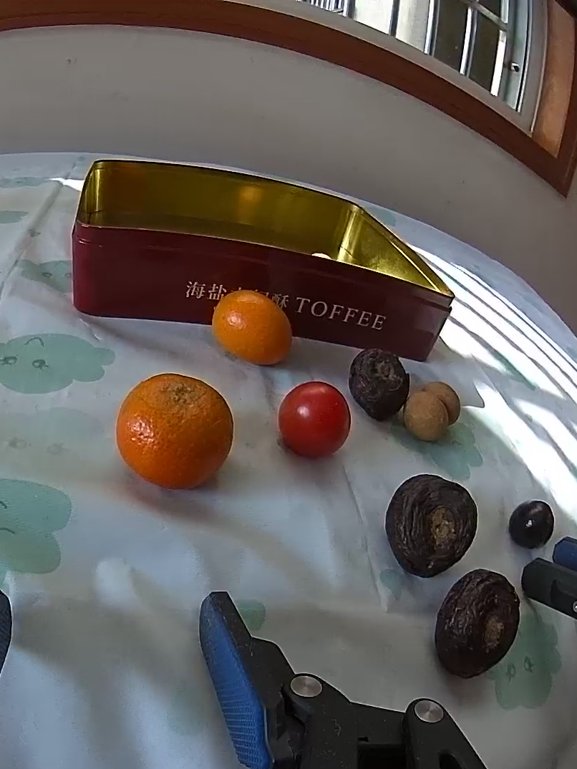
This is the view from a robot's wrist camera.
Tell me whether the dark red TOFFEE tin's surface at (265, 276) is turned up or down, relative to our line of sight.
down
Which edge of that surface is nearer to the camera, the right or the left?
the left edge
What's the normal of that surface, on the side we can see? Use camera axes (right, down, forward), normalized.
(0.24, 0.64, -0.73)
